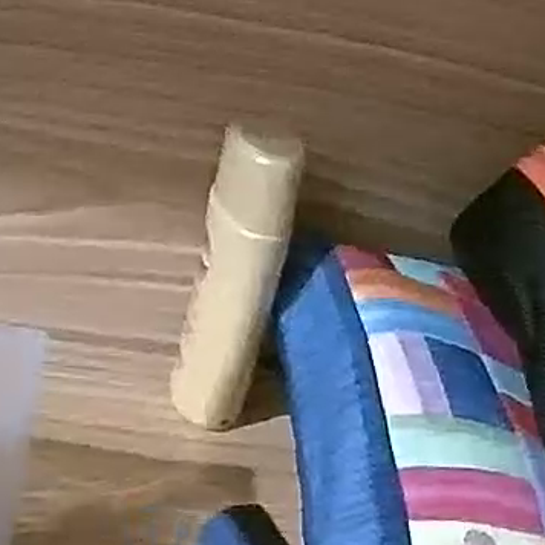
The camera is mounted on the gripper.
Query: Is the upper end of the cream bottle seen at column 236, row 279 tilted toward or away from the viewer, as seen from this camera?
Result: Toward the viewer
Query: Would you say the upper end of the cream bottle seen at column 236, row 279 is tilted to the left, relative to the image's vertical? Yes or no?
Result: No
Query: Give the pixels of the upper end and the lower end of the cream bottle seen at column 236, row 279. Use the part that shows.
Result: column 269, row 130 and column 196, row 426
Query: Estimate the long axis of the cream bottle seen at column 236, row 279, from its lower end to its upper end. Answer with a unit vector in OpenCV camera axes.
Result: [0.23, -0.86, -0.46]
